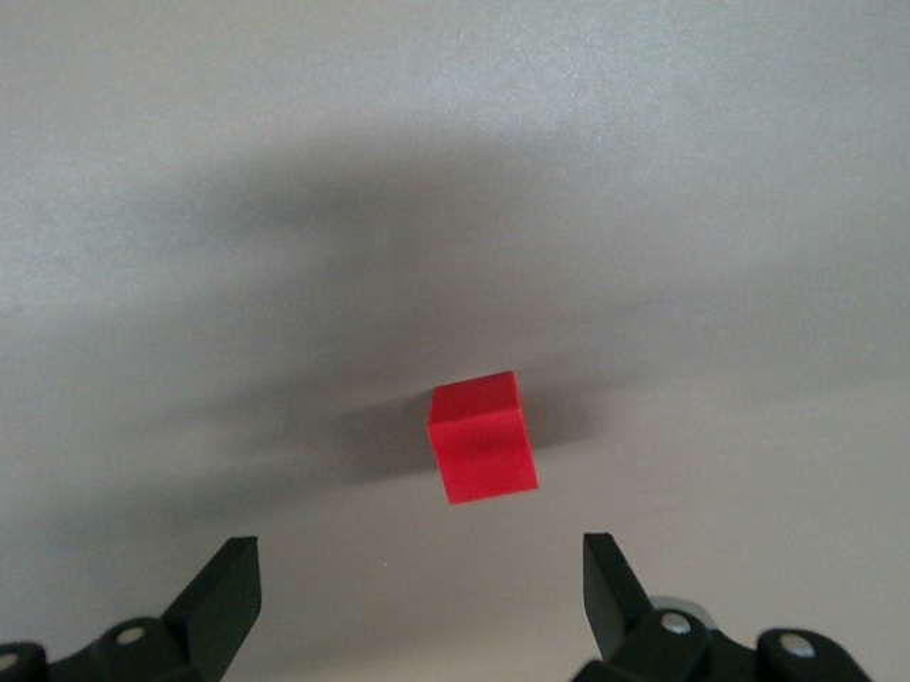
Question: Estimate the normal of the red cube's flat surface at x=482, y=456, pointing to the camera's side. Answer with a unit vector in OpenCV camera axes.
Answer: x=-0.02, y=0.26, z=-0.96

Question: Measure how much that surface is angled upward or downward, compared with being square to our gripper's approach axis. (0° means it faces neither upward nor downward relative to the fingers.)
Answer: Downward by 9 degrees.

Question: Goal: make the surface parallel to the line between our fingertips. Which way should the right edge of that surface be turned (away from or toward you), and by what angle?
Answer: Turn it away from me by 1 degree.

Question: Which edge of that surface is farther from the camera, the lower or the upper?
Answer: The lower edge.

